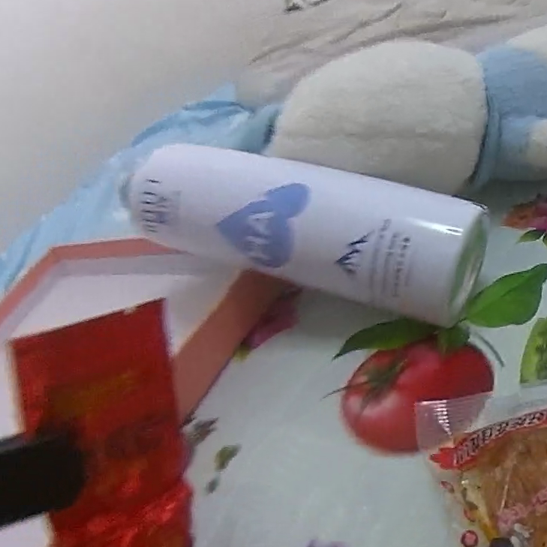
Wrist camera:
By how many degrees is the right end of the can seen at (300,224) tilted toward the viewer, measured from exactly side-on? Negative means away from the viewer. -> 37
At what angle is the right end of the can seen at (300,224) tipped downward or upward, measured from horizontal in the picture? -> 16 degrees down.
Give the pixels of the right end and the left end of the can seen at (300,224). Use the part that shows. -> (476,279) and (125,180)
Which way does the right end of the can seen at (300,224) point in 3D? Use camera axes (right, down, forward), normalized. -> x=0.79, y=0.27, z=-0.55
